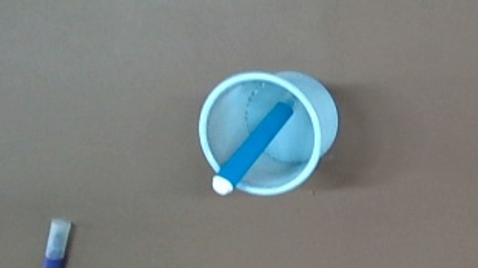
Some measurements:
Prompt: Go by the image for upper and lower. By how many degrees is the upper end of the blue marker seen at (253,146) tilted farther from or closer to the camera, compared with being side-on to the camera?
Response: 35 deg farther

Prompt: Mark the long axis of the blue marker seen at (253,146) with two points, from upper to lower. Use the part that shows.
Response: (290,103) and (215,190)

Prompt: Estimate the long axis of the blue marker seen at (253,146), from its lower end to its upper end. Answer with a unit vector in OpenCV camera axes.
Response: (0.54, -0.62, 0.57)

